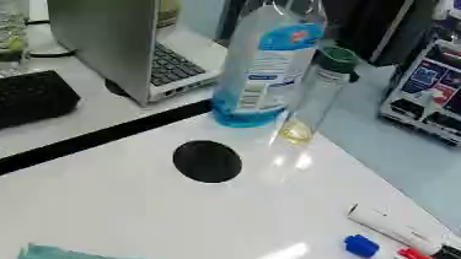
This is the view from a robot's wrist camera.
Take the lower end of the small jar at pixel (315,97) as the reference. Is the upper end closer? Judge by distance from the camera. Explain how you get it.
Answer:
Ends: upper (341,47); lower (291,141)
Axis, lower to upper (right, down, forward): (0.22, -0.82, -0.53)
Result: yes
